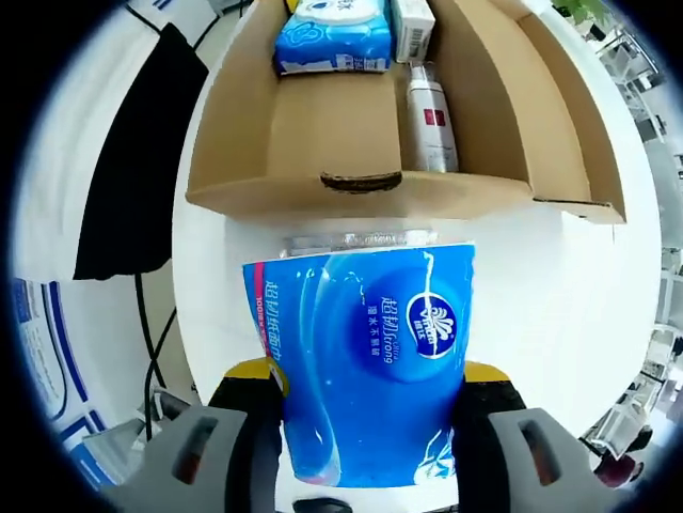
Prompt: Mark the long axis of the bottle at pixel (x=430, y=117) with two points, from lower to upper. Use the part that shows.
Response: (x=439, y=172) and (x=415, y=63)

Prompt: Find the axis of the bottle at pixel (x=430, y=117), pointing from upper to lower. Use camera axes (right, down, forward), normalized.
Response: x=0.04, y=1.00, z=-0.02

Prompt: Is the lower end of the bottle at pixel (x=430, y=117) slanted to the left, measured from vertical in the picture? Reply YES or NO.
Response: NO

